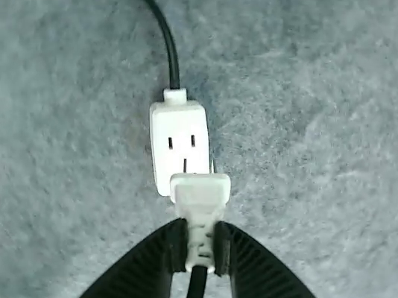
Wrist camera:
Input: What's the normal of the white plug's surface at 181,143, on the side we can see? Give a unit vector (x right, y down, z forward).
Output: [0.04, 0.29, -0.95]
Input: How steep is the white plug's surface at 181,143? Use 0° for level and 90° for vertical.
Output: 2°
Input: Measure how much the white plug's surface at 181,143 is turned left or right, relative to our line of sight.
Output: 0°
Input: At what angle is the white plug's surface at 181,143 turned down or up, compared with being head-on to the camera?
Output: 16° down
